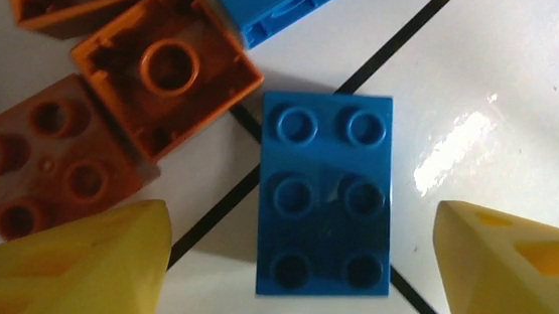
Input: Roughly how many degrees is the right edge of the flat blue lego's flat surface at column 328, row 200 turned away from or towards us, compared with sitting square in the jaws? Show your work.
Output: Normal (right, down, forward): (0.00, 0.09, -1.00)
Line between the fingertips: (1.00, 0.00, -0.05)
Result: away from us by 2 degrees
